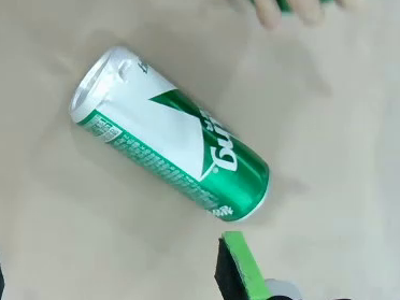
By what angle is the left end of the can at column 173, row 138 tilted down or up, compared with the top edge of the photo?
39 degrees up
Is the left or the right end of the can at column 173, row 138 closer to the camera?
left
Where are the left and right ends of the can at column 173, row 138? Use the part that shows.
column 87, row 71 and column 258, row 207
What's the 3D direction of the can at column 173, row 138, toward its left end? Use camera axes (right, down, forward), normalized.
[-0.69, -0.56, -0.46]
